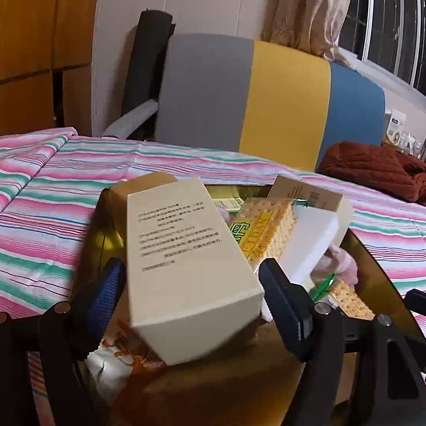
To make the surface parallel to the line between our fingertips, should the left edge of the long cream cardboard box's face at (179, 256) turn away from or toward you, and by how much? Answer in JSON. {"turn": "toward", "degrees": 6}
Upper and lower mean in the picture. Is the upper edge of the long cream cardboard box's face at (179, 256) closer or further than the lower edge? further
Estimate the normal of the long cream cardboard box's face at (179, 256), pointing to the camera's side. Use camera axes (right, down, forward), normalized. [-0.04, -0.79, -0.61]
